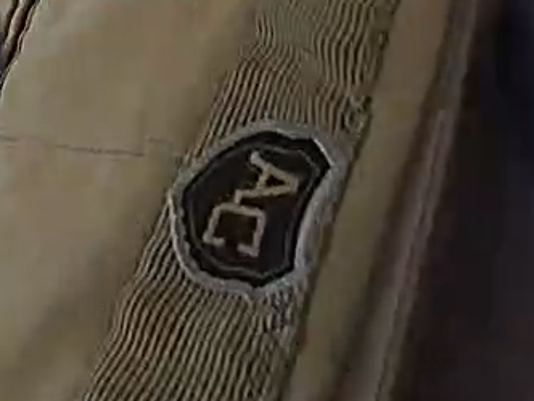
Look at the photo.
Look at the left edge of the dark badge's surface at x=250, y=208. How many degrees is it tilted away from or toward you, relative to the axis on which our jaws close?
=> 32° away
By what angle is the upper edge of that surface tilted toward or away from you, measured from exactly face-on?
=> 13° away
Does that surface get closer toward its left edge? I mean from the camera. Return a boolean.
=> false
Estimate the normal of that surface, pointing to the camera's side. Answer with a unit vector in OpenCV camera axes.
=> [-0.52, -0.20, -0.83]
